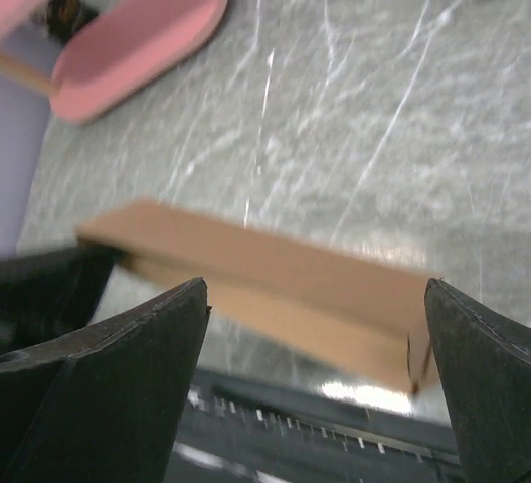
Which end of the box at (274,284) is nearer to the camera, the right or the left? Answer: Right
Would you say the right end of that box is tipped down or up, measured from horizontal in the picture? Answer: Down
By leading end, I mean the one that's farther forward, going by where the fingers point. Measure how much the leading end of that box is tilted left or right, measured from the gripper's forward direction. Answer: 61° left
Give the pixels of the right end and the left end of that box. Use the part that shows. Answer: (446,355) and (88,208)
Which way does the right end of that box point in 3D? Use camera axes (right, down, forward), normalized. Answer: [0.78, 0.28, -0.55]
